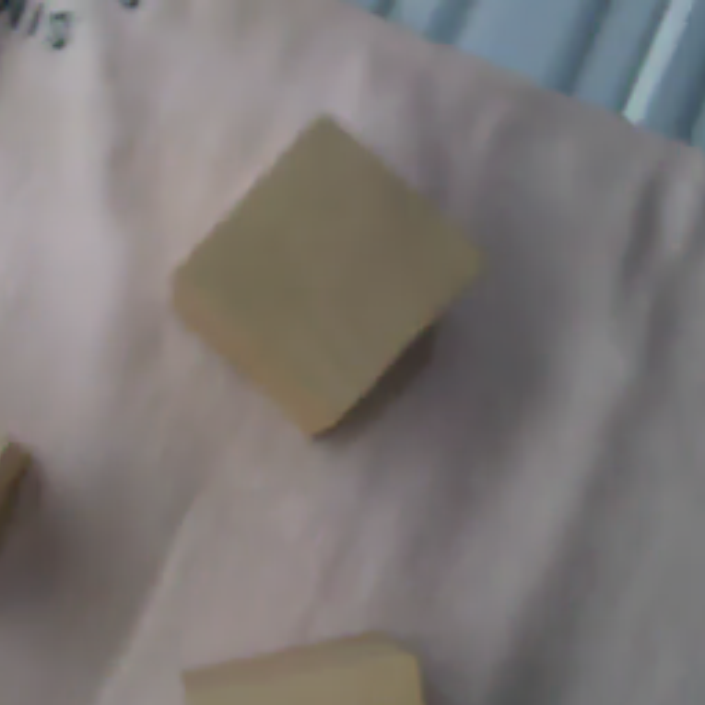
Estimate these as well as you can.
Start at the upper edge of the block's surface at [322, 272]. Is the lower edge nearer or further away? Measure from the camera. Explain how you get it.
Normal (right, down, forward): (0.15, -0.14, -0.98)
Result: nearer
